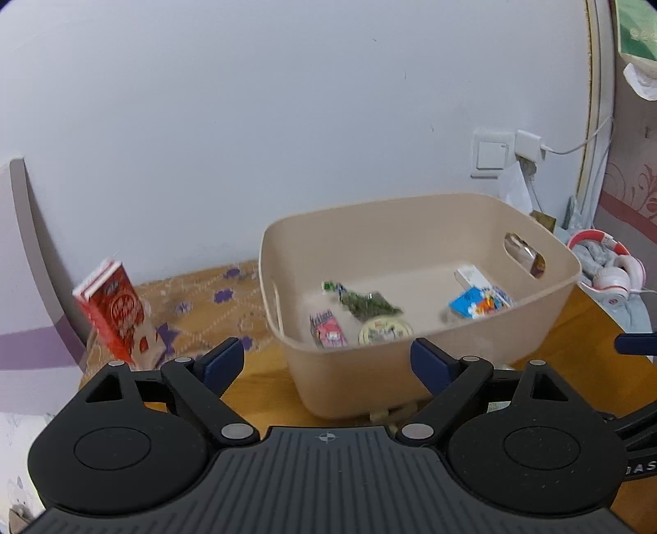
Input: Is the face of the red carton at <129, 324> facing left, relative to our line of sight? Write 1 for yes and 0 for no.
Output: 0
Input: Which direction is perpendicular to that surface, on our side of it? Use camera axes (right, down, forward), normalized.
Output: [0.99, 0.03, -0.16]
